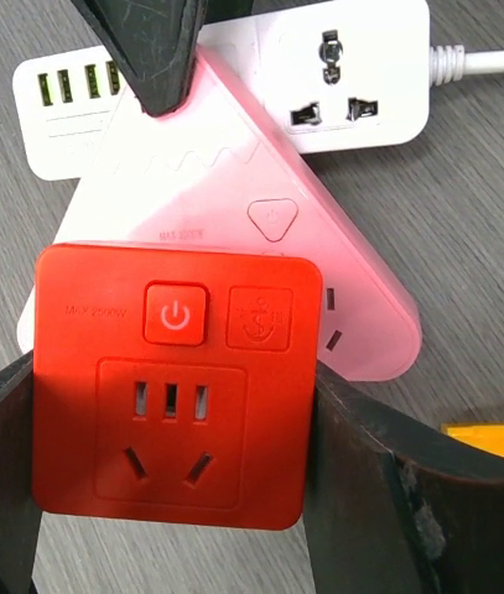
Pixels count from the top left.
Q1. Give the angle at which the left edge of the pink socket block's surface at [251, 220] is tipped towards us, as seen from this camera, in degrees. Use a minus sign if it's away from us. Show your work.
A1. Normal (right, down, forward): x=-0.20, y=0.24, z=-0.95
Result: -11

